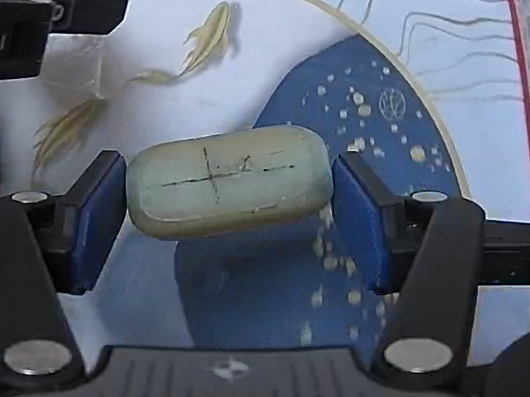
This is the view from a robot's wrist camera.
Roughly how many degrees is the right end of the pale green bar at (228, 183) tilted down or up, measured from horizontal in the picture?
up by 10°
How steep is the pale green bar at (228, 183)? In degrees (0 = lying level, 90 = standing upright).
6°
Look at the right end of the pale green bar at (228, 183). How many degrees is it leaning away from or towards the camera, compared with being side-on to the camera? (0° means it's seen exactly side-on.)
away by 4°
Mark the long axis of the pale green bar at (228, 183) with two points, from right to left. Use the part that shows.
(330, 165) and (126, 199)
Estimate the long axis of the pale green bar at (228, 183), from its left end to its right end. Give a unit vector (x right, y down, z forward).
(0.98, -0.18, 0.12)
